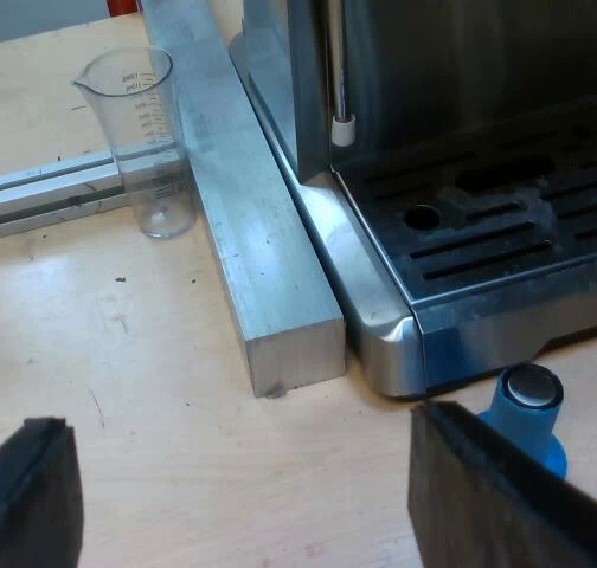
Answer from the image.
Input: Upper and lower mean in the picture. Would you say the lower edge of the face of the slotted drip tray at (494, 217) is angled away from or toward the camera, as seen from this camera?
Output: Toward
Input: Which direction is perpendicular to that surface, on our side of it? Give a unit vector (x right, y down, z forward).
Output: [-0.05, -0.67, -0.74]
